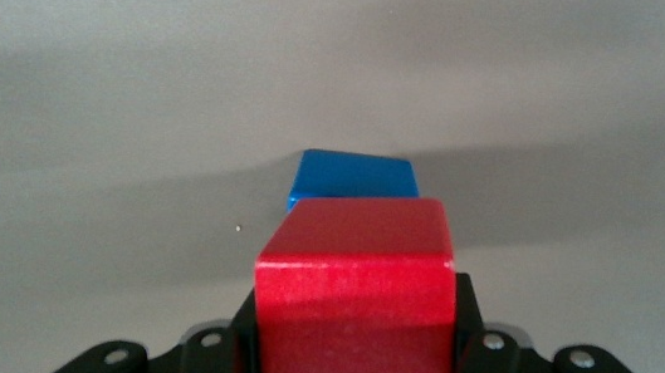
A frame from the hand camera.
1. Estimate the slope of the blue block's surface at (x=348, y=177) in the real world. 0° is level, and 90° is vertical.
86°
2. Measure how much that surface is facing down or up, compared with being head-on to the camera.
62° up
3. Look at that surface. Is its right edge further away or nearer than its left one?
Further away
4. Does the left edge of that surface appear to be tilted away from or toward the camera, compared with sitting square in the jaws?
Toward
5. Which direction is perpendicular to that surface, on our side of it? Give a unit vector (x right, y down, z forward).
x=0.11, y=-0.87, z=-0.48
